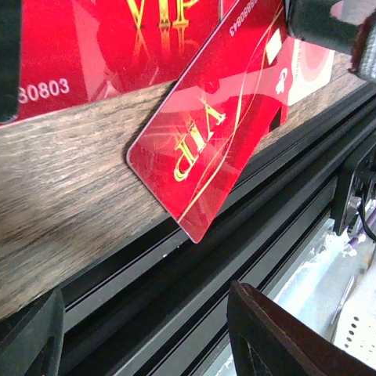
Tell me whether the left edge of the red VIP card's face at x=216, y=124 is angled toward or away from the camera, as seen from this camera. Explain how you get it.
Normal (right, down, forward): [0.78, 0.26, -0.56]
Result: toward the camera
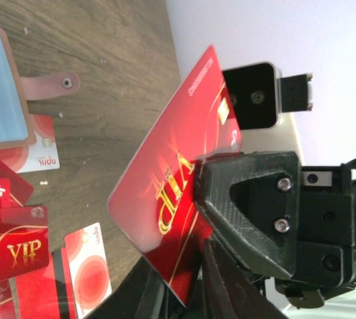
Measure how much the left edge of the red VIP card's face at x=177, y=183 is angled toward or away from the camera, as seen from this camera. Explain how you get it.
Normal (right, down, forward): [0.84, -0.05, -0.54]
Result: 57° toward the camera
